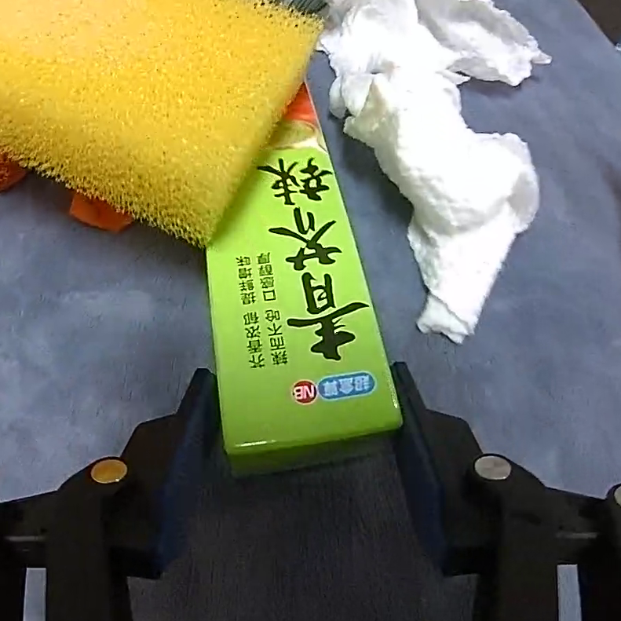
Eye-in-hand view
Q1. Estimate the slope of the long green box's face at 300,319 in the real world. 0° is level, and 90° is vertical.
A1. 2°.

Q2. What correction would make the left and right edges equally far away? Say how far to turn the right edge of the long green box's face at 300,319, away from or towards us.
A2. Turn it towards us by 2°.

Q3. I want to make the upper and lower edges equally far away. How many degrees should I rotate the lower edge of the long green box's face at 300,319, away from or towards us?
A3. Turn it away from us by 26°.

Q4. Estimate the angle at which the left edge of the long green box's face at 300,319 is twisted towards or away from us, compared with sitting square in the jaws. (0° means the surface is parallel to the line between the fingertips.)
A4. Towards us by 1°.

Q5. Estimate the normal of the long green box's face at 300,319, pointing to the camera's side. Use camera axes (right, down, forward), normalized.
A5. (0.05, -0.45, -0.89)

